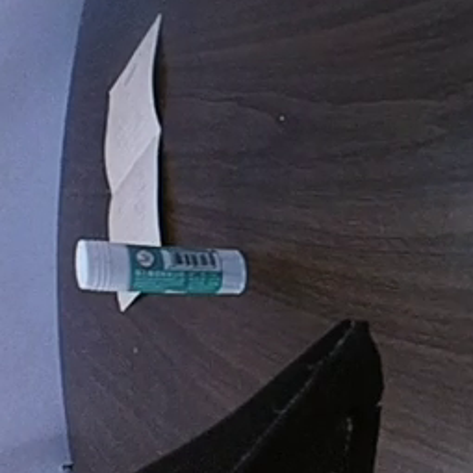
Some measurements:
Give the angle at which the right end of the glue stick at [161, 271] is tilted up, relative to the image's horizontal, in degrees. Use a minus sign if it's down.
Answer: -4
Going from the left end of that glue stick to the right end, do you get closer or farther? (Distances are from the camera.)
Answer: Farther.
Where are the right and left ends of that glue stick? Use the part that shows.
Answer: [246, 275] and [76, 263]
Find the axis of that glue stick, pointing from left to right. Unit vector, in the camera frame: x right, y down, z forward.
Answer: x=0.89, y=0.04, z=0.46
